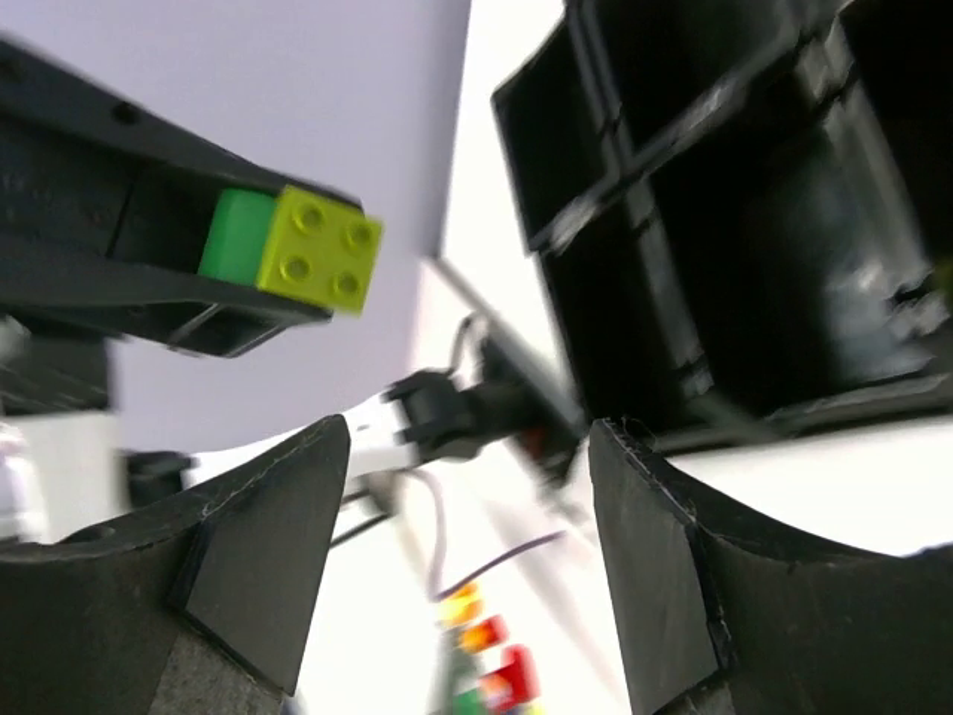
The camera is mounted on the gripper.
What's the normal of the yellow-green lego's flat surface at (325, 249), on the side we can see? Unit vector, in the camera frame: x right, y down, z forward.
x=0.45, y=0.07, z=-0.89
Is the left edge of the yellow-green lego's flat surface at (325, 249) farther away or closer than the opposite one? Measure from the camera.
Closer
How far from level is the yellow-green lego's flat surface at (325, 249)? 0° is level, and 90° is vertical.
90 degrees
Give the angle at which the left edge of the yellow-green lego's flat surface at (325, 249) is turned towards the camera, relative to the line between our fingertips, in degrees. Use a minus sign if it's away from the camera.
29
